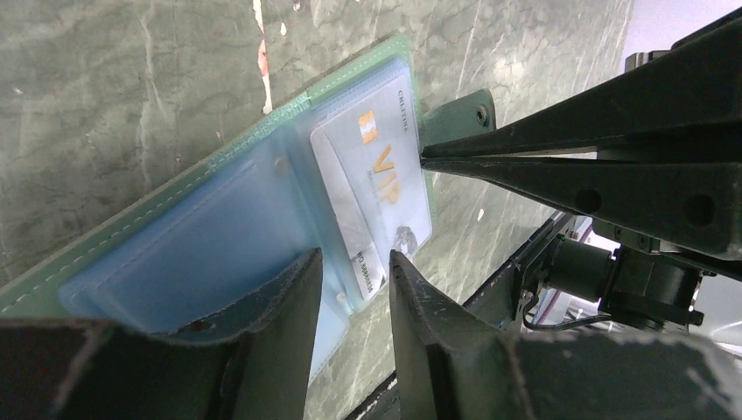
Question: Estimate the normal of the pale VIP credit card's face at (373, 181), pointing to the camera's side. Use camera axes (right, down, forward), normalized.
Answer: [0.74, 0.26, -0.62]

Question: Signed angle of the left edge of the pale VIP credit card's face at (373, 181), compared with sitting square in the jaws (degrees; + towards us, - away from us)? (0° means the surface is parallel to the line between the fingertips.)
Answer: 48

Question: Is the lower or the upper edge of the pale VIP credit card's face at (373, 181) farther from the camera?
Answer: Lower

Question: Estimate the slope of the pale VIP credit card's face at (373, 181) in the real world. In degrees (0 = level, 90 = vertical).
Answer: 2 degrees

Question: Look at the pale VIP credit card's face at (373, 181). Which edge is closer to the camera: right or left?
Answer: Left

